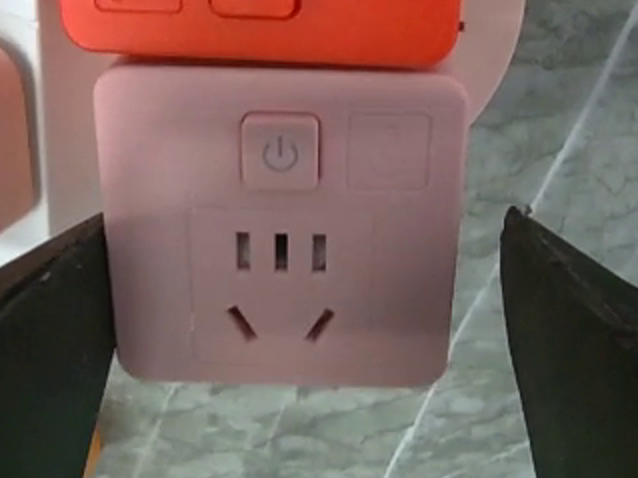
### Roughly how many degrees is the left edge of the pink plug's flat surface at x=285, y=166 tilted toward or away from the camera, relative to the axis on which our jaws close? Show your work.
Normal (right, down, forward): (-0.03, 0.47, -0.88)
Line between the fingertips: (1.00, 0.00, -0.04)
Result: 0°

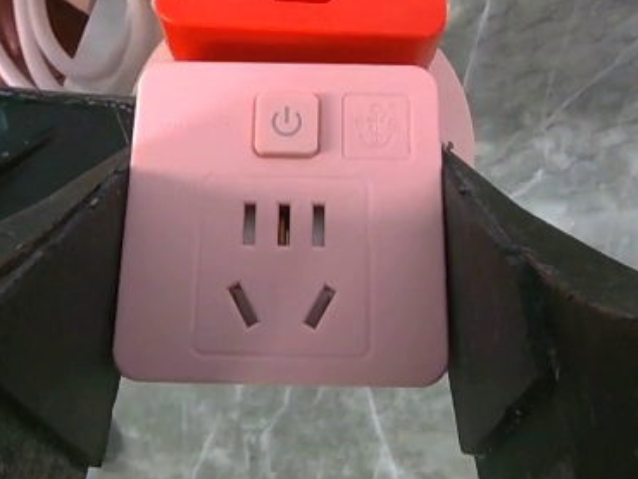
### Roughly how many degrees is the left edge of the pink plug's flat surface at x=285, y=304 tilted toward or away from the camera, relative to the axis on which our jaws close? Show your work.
Normal (right, down, forward): (0.01, -0.04, -1.00)
Line between the fingertips: (1.00, 0.00, 0.00)
Result: toward the camera by 1°

